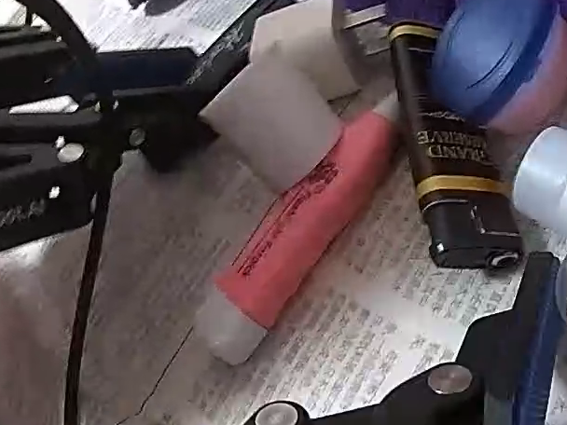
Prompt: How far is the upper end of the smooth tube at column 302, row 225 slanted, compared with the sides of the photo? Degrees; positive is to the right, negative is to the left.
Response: 37

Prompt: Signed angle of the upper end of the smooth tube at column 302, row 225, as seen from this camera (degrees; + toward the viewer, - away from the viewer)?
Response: -7

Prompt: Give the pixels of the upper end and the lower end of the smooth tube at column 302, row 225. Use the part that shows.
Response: column 402, row 104 and column 212, row 352

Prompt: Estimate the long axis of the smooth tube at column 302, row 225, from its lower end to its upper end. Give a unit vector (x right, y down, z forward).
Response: [0.64, -0.76, 0.11]

